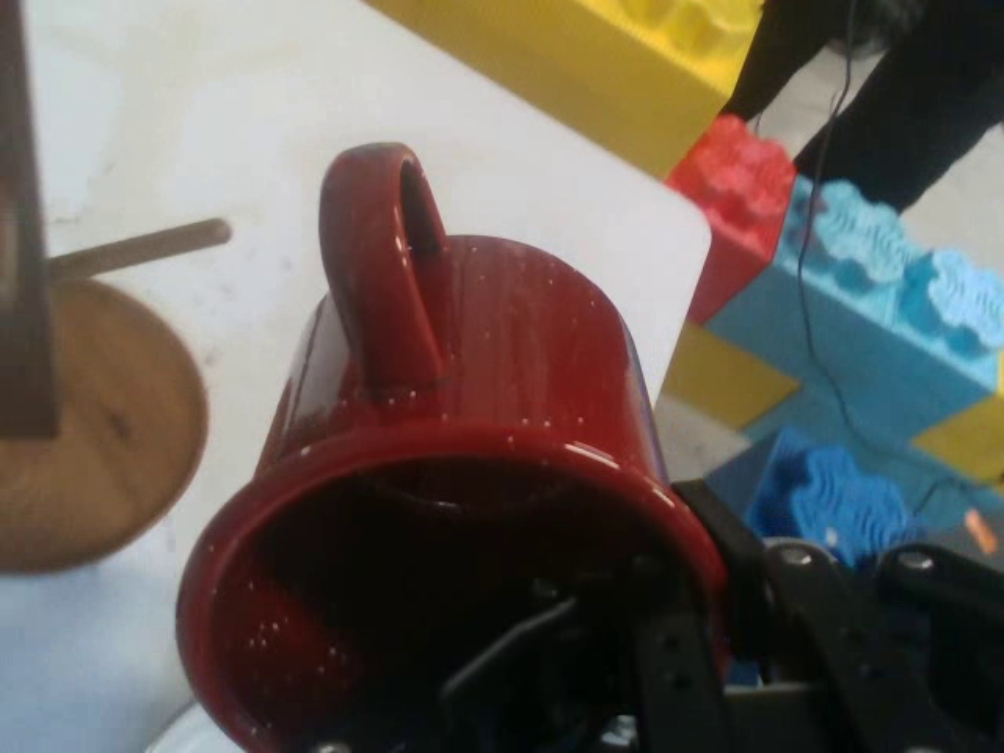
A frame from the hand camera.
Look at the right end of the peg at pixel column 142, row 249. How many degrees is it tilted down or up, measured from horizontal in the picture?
14° up

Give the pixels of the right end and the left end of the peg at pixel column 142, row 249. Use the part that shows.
column 231, row 228 and column 48, row 273

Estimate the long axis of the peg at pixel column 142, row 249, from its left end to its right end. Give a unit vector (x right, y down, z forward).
x=0.97, y=-0.23, z=-0.06

